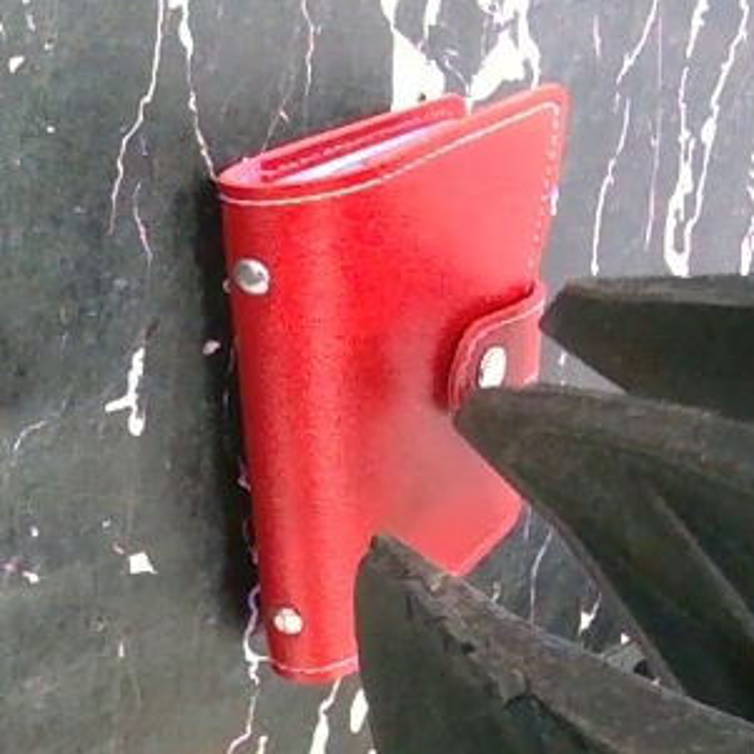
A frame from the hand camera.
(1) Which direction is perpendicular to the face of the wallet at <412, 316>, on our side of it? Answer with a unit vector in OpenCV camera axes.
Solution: [0.77, 0.29, -0.57]
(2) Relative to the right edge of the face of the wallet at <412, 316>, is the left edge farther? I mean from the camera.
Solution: No
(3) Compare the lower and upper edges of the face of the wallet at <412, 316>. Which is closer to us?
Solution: Upper
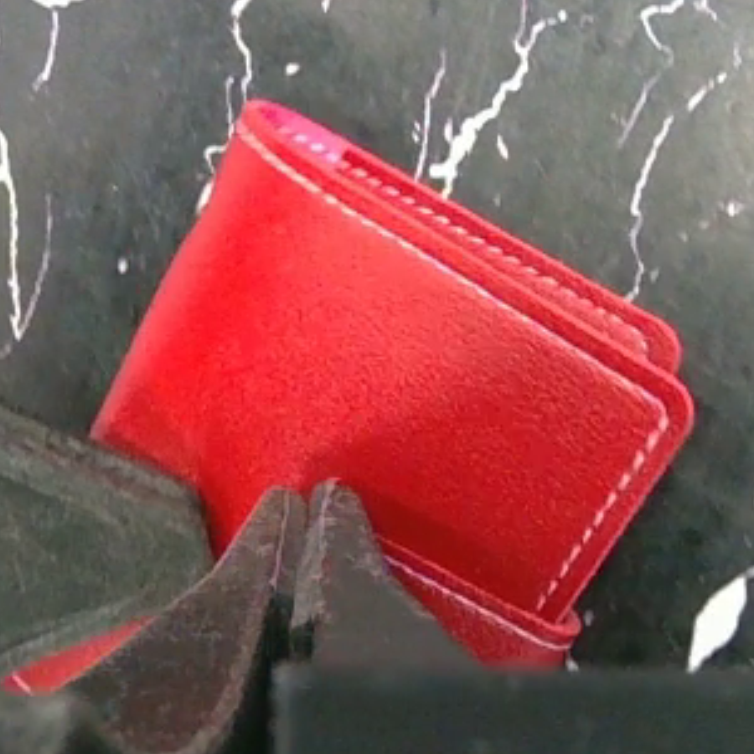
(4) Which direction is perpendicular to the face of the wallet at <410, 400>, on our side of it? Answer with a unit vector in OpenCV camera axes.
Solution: [-0.39, 0.18, -0.90]
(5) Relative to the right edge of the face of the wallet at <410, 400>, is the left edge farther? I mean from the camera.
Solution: Yes
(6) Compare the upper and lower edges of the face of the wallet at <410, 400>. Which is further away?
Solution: Lower
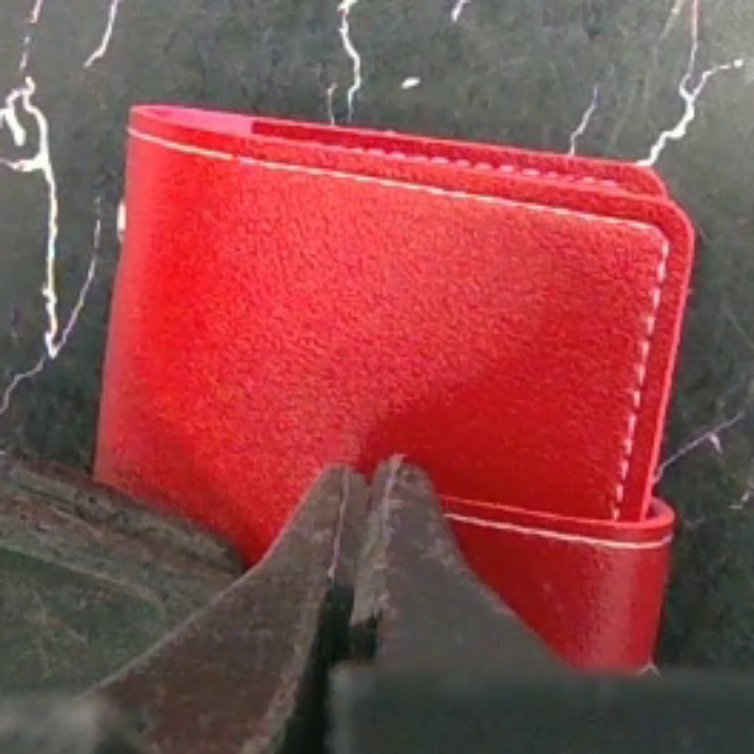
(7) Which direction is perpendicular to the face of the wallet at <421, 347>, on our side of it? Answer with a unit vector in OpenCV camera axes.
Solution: [-0.32, 0.28, -0.91]
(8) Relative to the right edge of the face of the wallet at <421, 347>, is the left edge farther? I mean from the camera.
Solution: Yes
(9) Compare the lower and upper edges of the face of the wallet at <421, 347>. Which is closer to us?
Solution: Upper
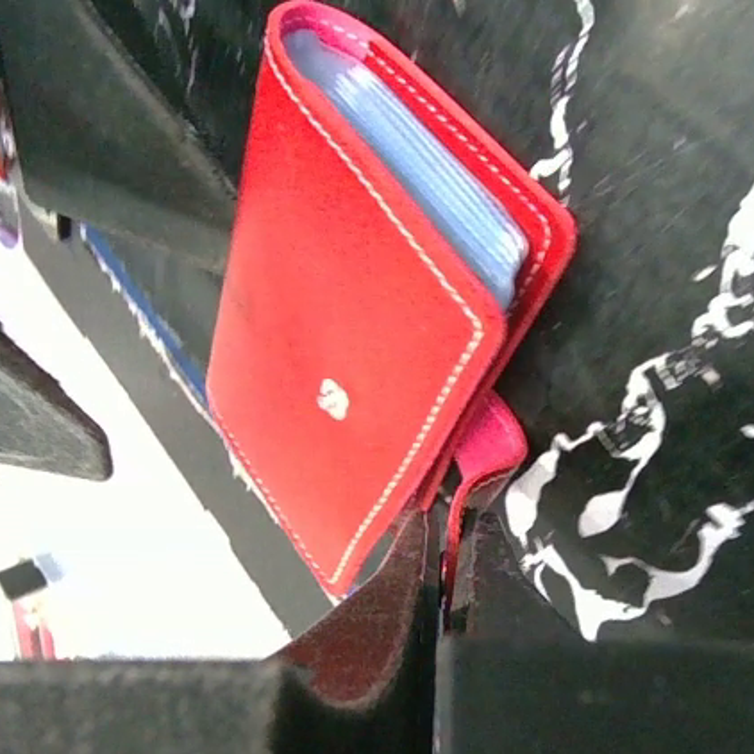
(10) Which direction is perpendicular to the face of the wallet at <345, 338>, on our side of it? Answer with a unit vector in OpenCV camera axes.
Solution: [-0.79, 0.29, -0.54]
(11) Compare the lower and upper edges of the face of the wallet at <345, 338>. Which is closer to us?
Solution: Upper
